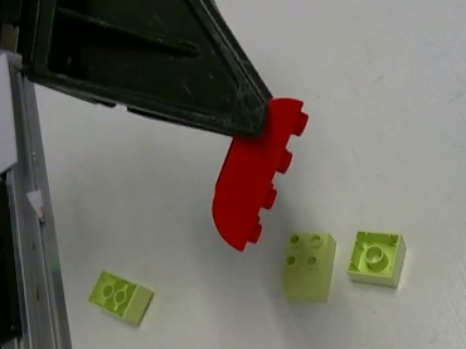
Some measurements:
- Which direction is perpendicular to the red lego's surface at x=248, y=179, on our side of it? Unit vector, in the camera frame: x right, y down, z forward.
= (-0.21, 0.00, -0.98)
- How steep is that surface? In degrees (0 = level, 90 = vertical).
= 35°.
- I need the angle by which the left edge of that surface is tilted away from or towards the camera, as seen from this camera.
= 11° away.
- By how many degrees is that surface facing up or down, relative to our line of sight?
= 0°.
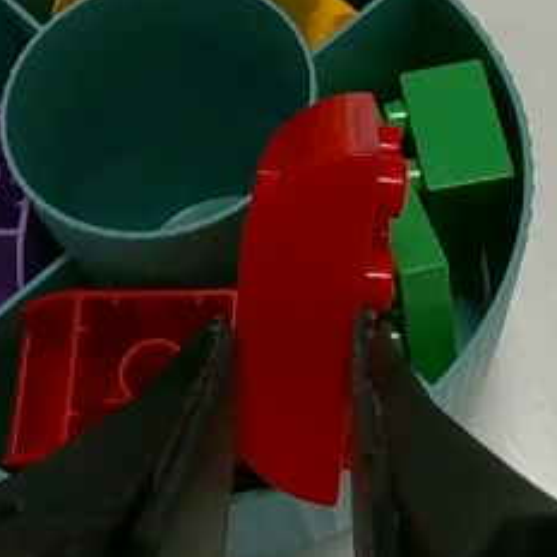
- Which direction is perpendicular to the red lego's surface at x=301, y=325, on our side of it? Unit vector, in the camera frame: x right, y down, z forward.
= (-0.06, 0.39, -0.92)
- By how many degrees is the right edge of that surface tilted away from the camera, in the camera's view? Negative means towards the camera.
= -2
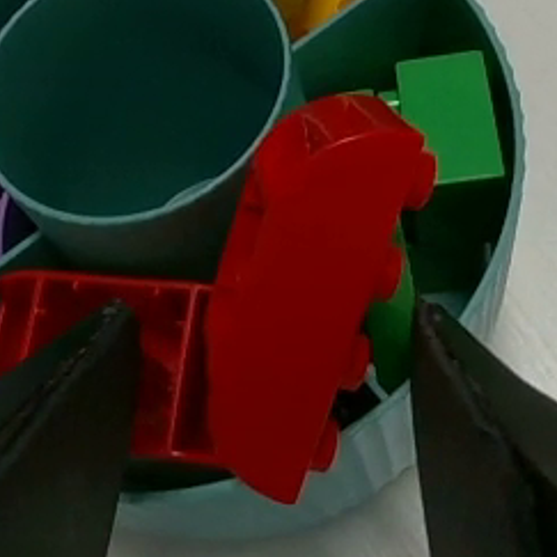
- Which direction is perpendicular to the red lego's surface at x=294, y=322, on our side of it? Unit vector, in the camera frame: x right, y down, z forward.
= (0.02, 0.31, -0.95)
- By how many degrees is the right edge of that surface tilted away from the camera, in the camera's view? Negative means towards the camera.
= 2
